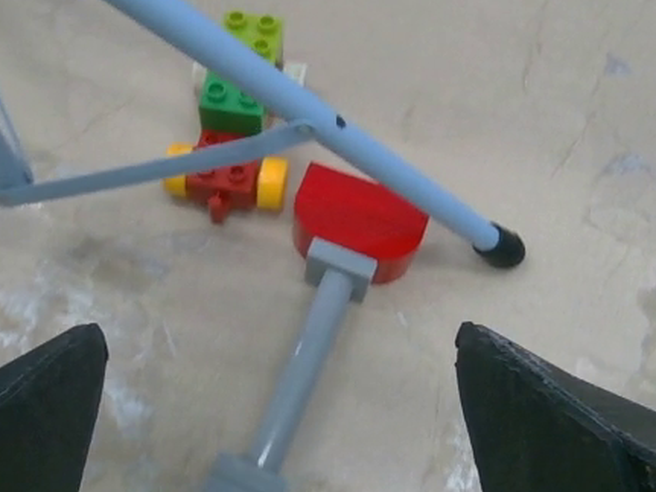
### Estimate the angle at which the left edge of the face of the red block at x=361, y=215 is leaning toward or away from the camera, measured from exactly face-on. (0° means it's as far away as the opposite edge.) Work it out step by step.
Normal (right, down, forward): x=0.07, y=-0.42, z=-0.90
Result: toward by 8 deg

